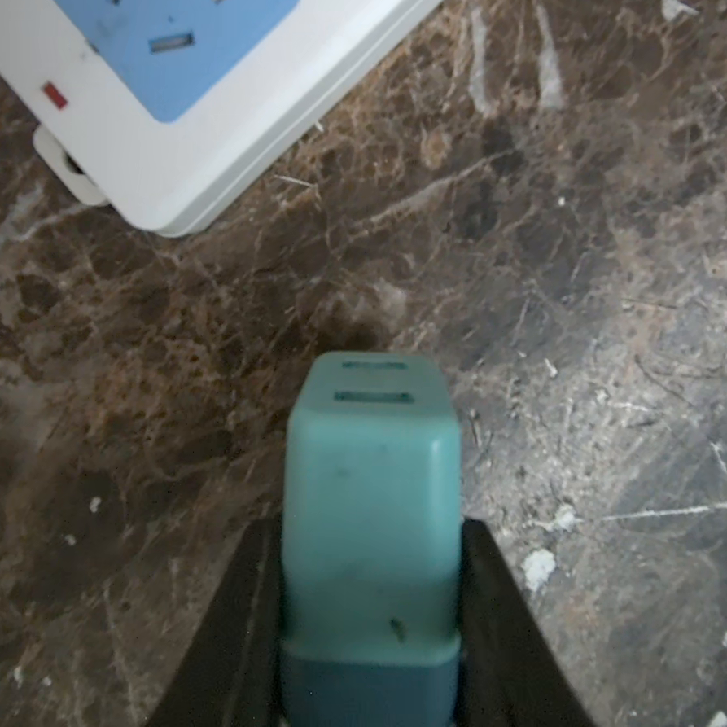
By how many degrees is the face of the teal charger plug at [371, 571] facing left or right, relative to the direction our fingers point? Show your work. Normal (right, down, forward): (-0.02, 0.20, -0.98)
Fingers: (0.00, -0.63, 0.78)
Result: 1 deg left
